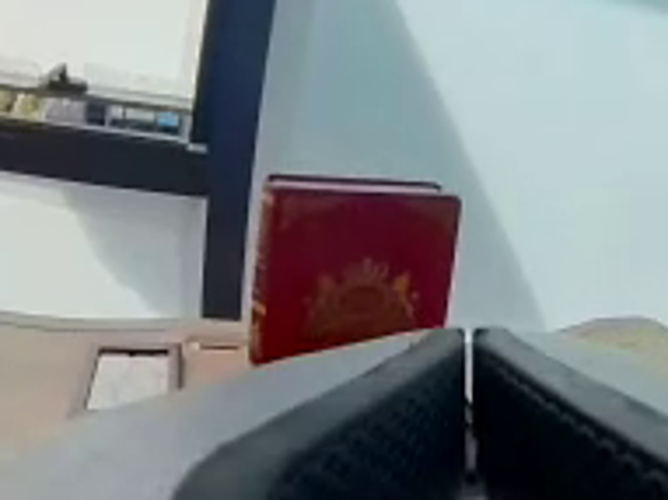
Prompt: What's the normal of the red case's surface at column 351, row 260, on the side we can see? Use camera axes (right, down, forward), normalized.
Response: (0.19, 0.36, -0.91)

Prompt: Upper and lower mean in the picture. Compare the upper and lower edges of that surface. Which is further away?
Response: the lower edge

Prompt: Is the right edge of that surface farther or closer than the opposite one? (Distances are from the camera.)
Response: farther

